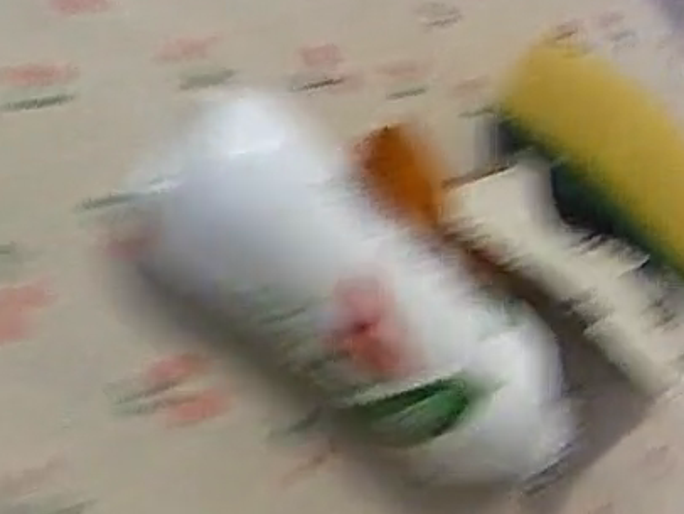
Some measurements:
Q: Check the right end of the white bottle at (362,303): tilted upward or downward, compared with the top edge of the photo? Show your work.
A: Ends: right (551,471); left (160,145)
Result: down
